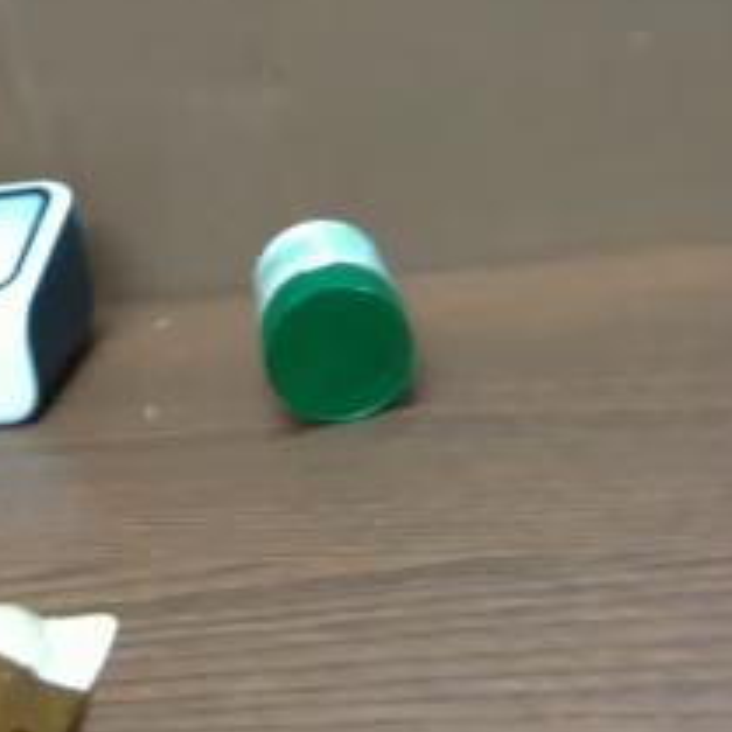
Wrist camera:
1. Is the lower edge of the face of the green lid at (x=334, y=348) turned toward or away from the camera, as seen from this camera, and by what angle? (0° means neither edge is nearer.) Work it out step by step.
Normal (right, down, forward): [0.08, 0.49, -0.87]
Result: Away by 29 degrees.
